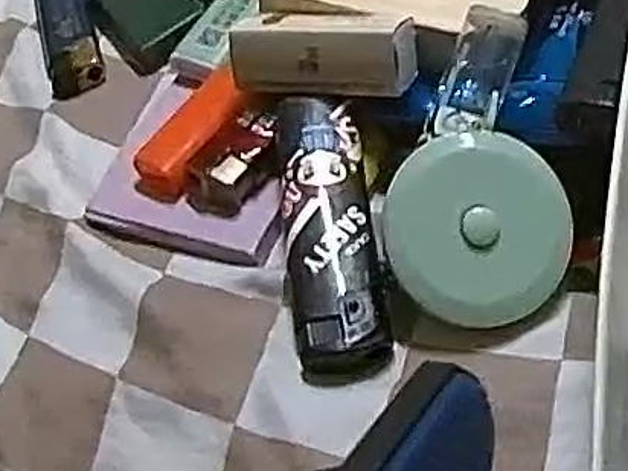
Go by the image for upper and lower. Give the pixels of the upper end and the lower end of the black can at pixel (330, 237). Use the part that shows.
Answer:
(316, 95) and (352, 377)
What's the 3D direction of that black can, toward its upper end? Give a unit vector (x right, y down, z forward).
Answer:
[-0.09, -0.85, 0.53]
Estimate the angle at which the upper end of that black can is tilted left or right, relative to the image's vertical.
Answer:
Left by 7 degrees
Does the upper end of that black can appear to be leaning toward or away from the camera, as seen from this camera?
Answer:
Away
